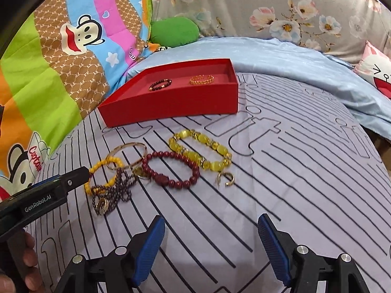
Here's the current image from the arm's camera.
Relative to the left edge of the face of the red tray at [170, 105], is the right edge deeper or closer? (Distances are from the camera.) closer
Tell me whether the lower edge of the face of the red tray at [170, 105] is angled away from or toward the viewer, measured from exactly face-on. away
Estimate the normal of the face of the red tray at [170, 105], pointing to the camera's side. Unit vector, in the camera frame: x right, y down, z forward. (-0.10, 0.68, -0.72)
